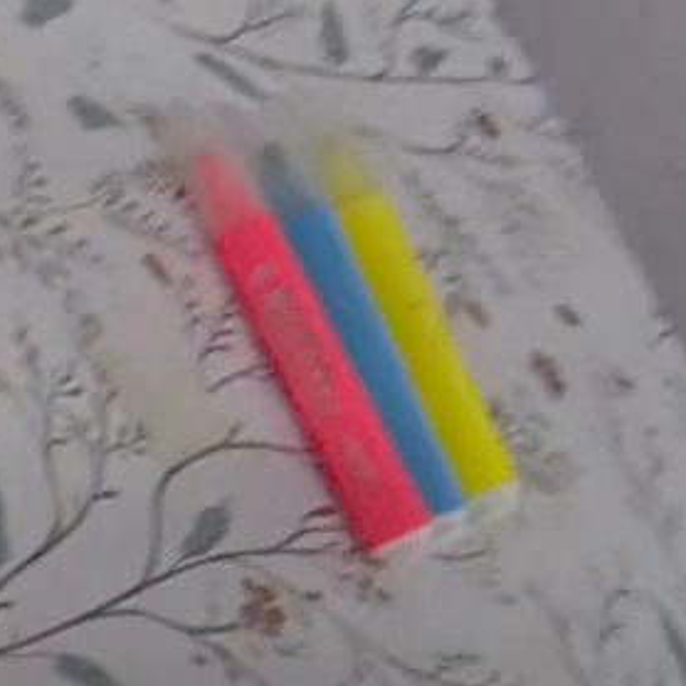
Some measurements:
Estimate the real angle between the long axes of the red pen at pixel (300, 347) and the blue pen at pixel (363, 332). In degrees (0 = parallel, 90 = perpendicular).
6 deg
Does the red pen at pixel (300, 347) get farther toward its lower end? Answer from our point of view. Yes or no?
no
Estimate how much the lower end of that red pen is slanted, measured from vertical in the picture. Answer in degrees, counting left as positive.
-27
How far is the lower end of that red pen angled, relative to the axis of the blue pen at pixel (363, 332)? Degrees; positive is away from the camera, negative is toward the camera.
6
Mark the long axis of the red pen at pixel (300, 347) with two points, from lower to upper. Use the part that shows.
(401, 542) and (201, 153)
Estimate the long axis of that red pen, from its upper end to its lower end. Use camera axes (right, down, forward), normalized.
(0.46, 0.85, -0.27)
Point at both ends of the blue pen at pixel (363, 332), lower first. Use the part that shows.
(453, 511) and (273, 154)
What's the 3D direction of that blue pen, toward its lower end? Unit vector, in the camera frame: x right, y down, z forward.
(0.42, 0.83, -0.37)
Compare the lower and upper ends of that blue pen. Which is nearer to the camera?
the lower end
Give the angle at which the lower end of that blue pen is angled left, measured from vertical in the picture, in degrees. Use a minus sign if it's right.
-27
